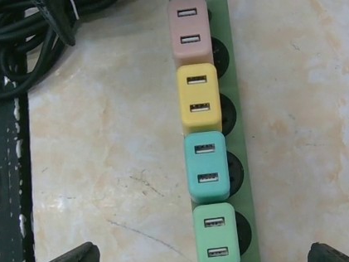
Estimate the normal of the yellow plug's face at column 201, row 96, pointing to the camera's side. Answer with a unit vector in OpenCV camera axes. x=-0.11, y=-0.26, z=-0.96
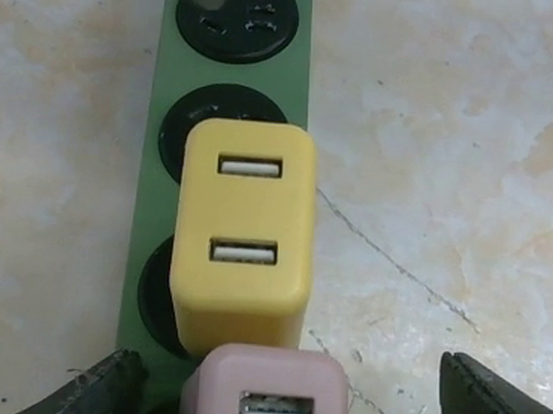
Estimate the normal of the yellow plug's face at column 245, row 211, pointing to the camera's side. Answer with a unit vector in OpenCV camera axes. x=0.05, y=-0.45, z=-0.89
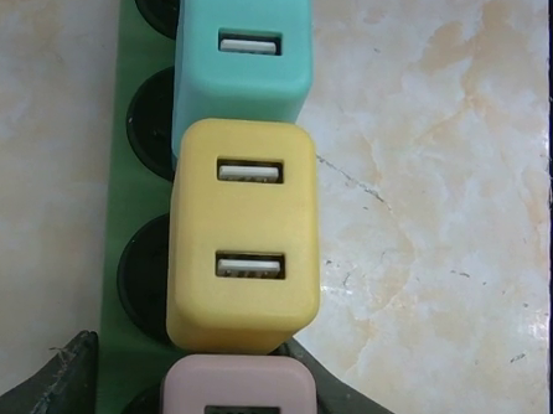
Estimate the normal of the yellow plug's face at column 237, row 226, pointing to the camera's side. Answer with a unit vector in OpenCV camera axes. x=0.19, y=-0.35, z=-0.92
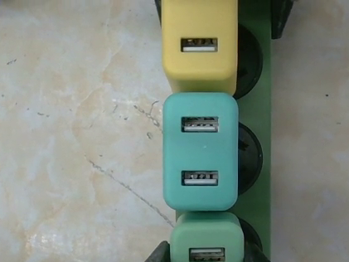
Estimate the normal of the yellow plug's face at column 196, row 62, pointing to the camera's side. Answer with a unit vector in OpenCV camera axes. x=-0.10, y=-0.10, z=-0.99
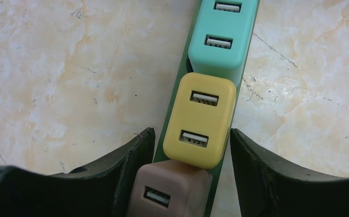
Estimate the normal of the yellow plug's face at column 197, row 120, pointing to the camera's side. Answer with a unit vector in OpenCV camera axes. x=-0.20, y=-0.16, z=-0.97
